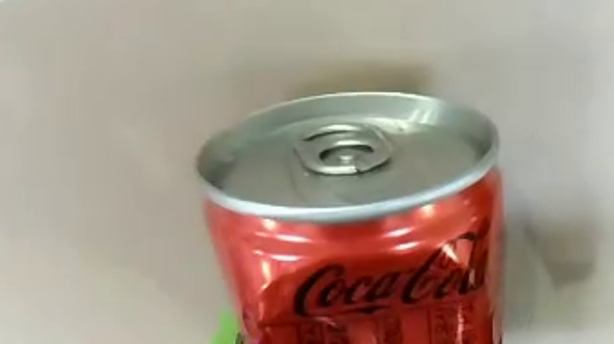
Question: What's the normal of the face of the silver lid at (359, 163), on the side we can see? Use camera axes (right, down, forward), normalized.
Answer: (-0.10, -0.88, -0.47)

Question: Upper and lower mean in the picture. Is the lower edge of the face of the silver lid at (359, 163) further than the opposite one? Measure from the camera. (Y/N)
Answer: N

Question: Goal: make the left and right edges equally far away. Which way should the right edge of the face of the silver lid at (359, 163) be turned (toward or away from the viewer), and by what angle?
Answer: Turn it away from the viewer by 7°

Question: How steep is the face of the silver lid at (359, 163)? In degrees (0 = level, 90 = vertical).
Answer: 85°

